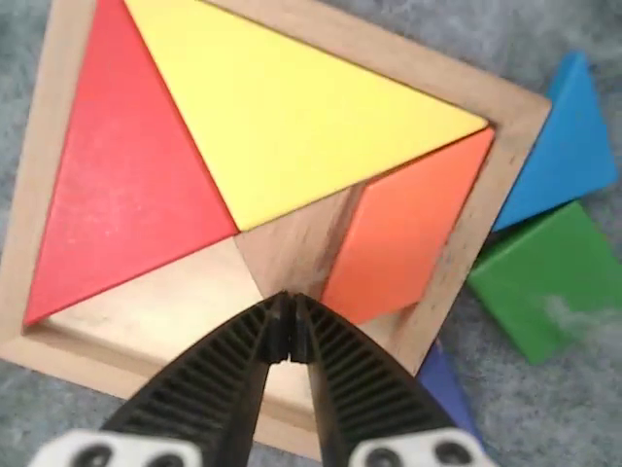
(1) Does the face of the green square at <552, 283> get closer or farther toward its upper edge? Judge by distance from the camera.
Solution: Closer.
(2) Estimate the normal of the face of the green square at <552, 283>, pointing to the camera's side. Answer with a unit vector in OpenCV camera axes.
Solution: (0.00, 0.30, -0.96)
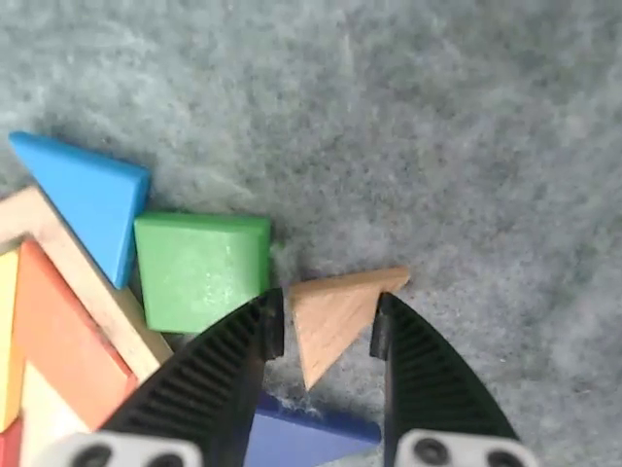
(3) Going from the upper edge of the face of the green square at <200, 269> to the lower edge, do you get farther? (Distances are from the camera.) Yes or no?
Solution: Yes.
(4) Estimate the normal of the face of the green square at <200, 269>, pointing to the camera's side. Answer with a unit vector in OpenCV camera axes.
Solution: (-0.04, 0.40, -0.92)
